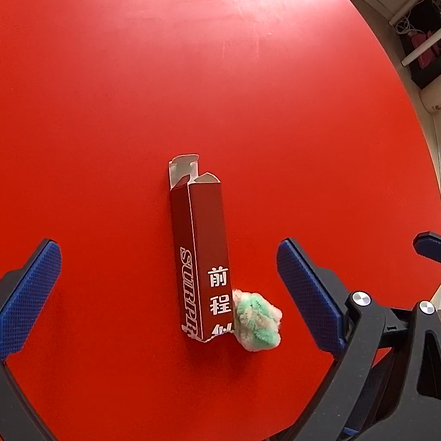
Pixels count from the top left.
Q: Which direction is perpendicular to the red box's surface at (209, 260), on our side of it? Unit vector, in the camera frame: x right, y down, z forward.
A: [0.32, -0.11, -0.94]
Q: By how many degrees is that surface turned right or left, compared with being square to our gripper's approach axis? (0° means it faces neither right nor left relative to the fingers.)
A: 8 degrees right
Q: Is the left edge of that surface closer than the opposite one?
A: Yes
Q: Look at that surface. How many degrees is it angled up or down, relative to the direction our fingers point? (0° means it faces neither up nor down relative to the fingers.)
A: 33 degrees up
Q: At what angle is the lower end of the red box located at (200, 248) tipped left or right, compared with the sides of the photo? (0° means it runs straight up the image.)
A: 6 degrees right
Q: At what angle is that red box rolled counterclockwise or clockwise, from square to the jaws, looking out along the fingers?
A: 7 degrees counterclockwise
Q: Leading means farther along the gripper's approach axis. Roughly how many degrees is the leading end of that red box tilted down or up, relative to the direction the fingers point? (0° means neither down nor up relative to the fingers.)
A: 58 degrees up
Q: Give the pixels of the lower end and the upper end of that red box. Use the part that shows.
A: (209, 341) and (189, 154)
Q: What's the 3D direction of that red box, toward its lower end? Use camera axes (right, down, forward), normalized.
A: [0.13, 0.99, -0.08]
